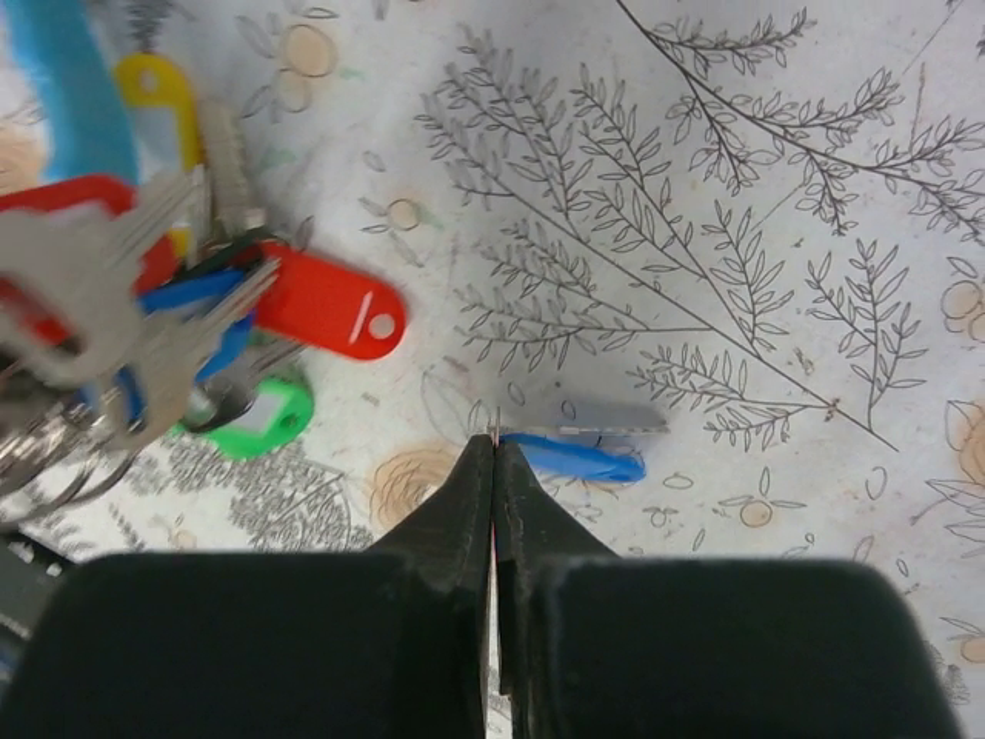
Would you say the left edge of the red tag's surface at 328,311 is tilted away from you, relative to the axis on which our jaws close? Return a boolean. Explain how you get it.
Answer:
Normal (right, down, forward): [0.21, 0.07, -0.98]
Line between the fingertips: [1.00, 0.00, -0.02]
Result: false
